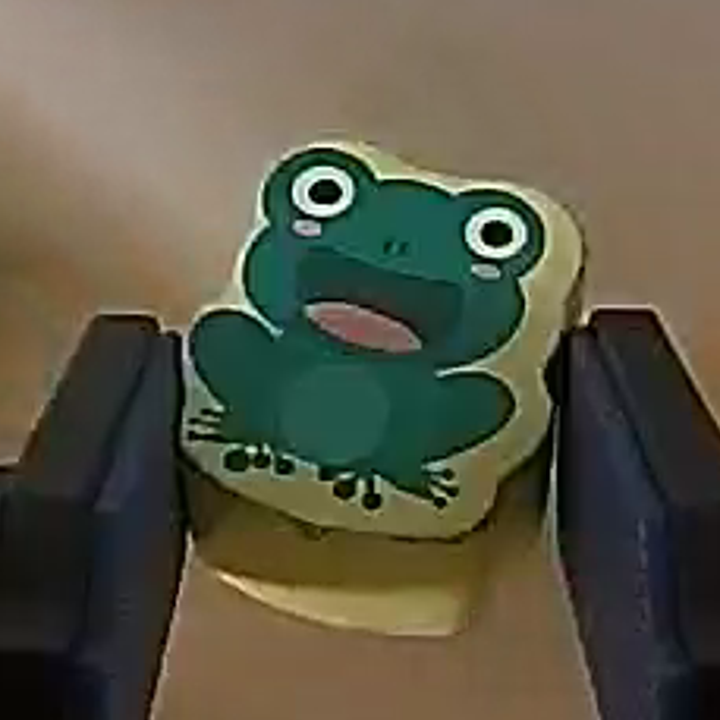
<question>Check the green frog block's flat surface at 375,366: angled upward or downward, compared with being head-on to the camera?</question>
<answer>Upward.</answer>
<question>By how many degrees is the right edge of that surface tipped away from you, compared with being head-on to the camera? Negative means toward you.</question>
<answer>-2</answer>
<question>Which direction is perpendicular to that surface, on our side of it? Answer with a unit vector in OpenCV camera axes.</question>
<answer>x=-0.04, y=-0.49, z=-0.87</answer>
